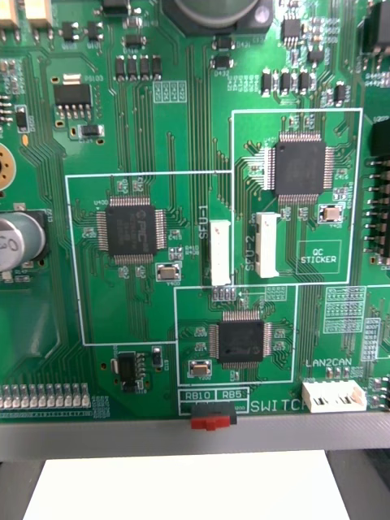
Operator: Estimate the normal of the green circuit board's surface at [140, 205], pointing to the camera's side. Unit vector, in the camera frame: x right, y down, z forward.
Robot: x=0.03, y=0.22, z=-0.98
